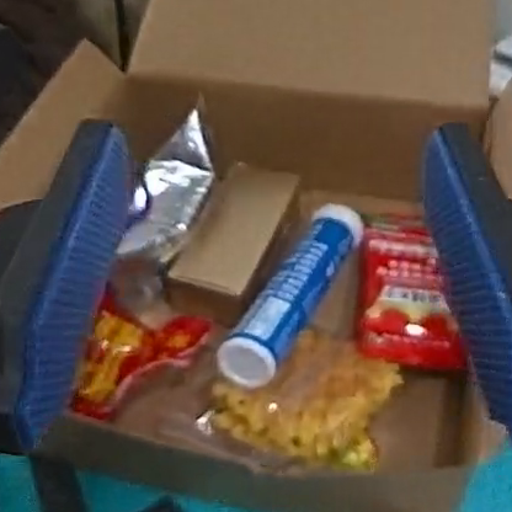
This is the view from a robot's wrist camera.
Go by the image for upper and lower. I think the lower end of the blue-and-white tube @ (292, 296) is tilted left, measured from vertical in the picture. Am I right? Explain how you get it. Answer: Ends: lower (234, 383); upper (347, 207)
Result: yes
